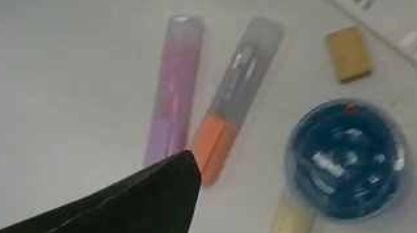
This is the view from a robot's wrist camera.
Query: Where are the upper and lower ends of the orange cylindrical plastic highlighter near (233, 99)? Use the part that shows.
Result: (271, 20) and (194, 180)
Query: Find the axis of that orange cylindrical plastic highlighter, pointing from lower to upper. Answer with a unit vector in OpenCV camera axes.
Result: [0.42, -0.90, 0.08]
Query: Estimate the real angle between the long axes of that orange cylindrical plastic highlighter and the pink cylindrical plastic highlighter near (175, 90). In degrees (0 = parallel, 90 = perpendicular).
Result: 18°
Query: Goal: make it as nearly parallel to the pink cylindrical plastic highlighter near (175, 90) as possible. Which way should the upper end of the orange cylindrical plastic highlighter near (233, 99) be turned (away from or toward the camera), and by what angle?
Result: turn it away from the camera by 3°
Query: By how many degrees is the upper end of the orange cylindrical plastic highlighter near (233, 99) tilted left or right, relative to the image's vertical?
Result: right by 26°
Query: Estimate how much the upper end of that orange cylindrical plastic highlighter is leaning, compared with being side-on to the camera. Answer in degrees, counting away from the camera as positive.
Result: 8
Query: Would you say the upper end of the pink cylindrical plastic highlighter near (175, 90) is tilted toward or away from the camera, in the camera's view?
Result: away from the camera
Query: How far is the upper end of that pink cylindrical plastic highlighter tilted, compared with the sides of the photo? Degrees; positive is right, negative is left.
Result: 9
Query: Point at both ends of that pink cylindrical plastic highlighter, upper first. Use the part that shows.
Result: (187, 15) and (163, 166)
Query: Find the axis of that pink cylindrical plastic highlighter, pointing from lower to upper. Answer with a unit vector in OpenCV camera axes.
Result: [0.13, -0.98, 0.15]
